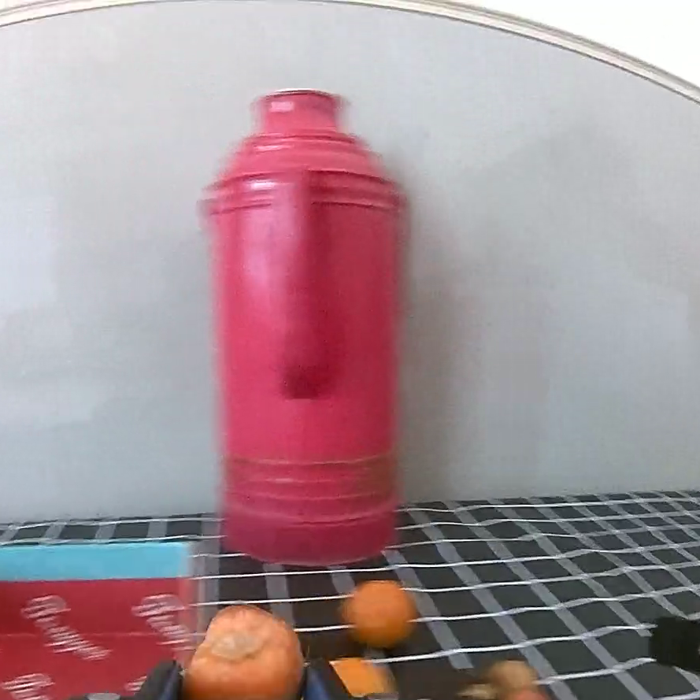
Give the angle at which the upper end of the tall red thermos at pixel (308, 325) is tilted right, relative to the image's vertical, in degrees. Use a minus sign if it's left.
-2
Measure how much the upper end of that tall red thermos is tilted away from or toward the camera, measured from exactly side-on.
toward by 4 degrees
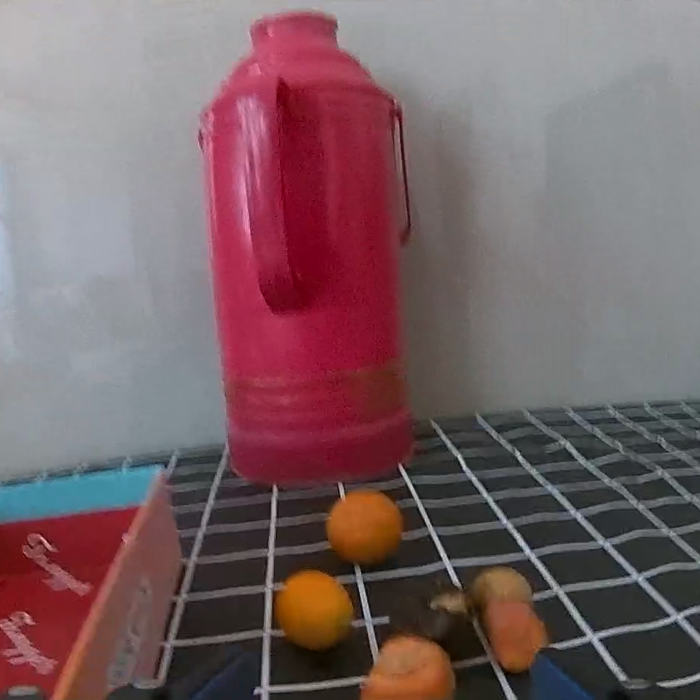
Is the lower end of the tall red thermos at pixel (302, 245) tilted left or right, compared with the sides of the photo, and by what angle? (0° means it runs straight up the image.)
right by 4 degrees
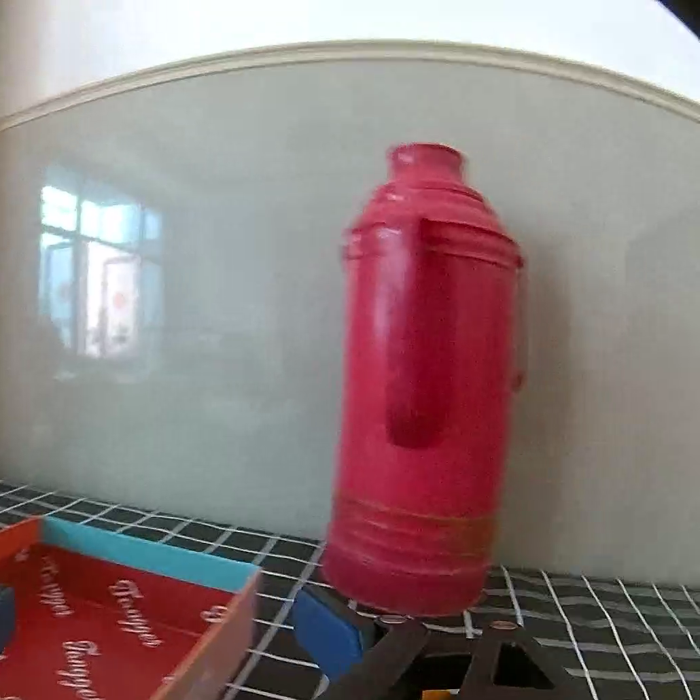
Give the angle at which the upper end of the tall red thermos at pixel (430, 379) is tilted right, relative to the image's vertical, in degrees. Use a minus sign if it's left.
3
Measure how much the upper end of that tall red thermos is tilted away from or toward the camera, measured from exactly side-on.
toward by 6 degrees
